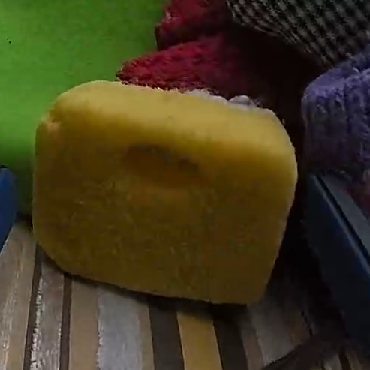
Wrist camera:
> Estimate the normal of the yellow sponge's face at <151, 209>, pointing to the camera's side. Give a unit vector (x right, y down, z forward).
x=-0.13, y=0.45, z=-0.88
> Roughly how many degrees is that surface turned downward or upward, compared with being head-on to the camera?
31 degrees down.
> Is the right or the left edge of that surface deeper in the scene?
Left.
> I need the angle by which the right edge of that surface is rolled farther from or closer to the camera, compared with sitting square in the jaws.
12 degrees closer.
